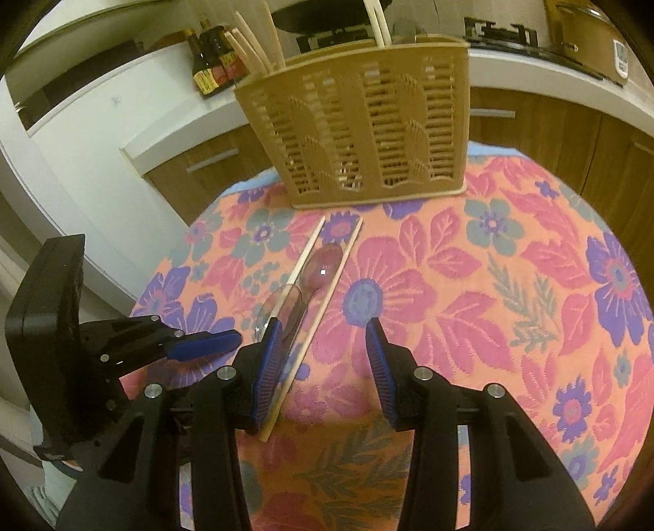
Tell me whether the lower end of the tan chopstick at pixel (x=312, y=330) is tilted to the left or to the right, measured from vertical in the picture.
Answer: left
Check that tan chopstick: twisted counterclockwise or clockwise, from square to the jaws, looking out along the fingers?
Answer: CW
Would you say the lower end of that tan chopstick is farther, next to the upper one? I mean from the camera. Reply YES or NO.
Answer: NO
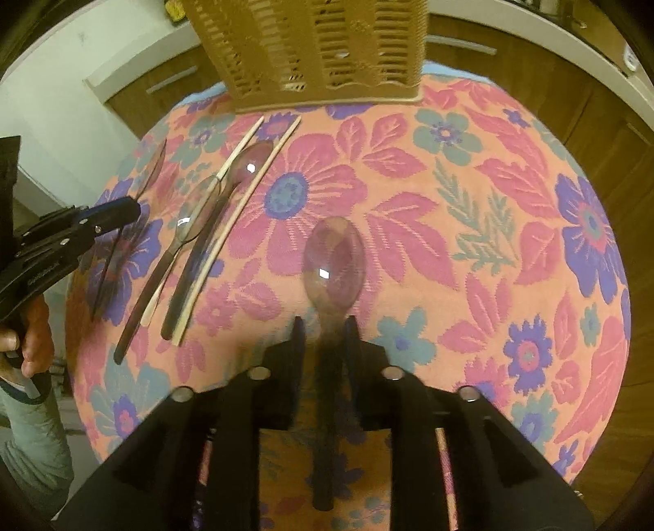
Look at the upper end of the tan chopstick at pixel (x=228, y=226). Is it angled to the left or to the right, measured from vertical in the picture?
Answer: right
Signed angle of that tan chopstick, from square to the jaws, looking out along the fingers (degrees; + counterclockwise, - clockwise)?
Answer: -26
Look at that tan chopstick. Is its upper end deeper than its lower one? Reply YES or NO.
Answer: YES
